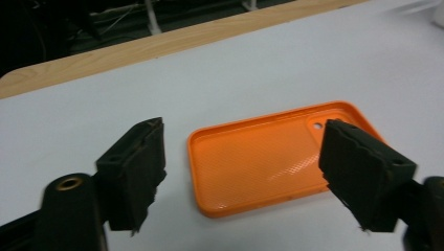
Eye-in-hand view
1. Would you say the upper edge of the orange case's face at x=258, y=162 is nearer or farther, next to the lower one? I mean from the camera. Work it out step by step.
Normal (right, down, forward): x=-0.04, y=-0.63, z=-0.78
Result: Farther.
